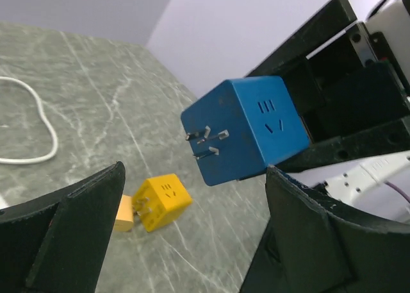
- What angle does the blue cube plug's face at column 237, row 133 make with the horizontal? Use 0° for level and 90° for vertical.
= 81°
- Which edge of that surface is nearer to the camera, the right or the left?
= right
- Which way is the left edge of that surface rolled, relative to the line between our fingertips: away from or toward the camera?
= away
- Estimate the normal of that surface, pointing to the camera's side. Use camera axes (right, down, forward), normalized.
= x=-0.66, y=0.18, z=-0.73
